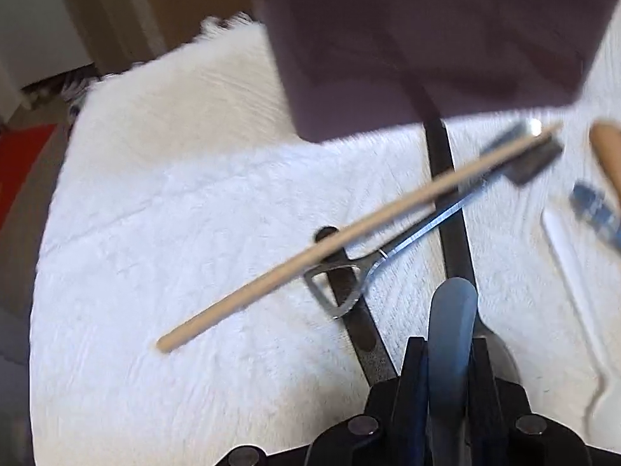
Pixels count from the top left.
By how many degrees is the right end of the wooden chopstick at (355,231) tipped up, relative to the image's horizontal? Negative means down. 29
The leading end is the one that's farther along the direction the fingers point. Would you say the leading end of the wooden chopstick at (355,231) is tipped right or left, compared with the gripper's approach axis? right
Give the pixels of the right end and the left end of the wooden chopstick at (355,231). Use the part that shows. (561,125) and (158,350)
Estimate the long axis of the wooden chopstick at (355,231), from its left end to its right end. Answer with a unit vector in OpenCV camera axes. (0.88, -0.48, 0.02)
